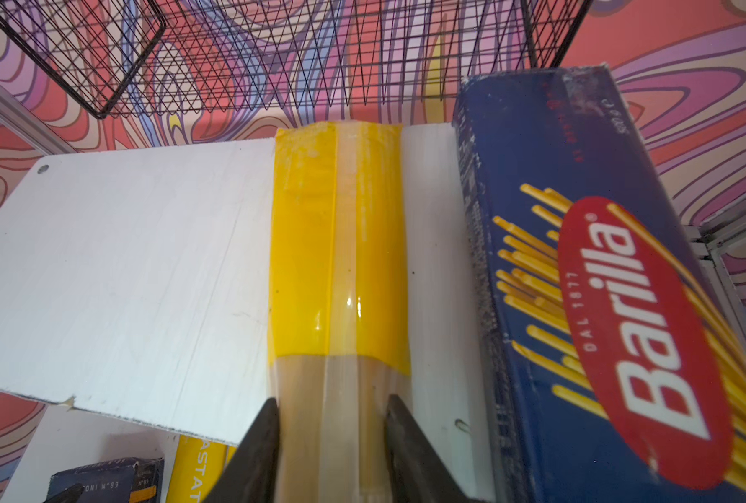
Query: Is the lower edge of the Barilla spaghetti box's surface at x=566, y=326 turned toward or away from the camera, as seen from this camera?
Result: toward
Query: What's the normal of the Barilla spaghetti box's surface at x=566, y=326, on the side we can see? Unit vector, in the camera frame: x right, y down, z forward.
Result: (-0.36, -0.45, -0.82)
